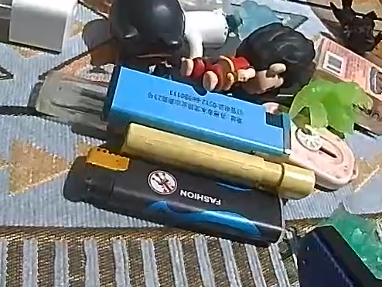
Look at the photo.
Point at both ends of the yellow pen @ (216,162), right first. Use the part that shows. (315,189) and (116,135)
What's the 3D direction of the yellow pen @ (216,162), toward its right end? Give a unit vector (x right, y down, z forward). [0.95, 0.26, 0.18]
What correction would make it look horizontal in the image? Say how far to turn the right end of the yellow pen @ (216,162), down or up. Turn it 15 degrees up.
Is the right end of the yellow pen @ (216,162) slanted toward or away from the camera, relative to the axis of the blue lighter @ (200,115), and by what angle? 0 degrees.
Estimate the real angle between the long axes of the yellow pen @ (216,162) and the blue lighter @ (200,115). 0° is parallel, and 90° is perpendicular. 2 degrees.
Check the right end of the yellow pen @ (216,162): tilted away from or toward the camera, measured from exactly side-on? Away.
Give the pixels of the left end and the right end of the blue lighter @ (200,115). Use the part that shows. (110,87) and (289,144)
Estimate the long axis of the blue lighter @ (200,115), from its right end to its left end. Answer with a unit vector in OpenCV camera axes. [-0.94, -0.29, -0.18]
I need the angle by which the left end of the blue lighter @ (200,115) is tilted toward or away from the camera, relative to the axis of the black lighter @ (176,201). 0 degrees.
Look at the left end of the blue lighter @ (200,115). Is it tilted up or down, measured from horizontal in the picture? Up.
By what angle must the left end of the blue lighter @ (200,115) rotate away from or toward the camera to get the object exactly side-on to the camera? Turn it 11 degrees away from the camera.
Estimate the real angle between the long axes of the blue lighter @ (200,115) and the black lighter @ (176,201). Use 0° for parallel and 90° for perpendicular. 2 degrees.
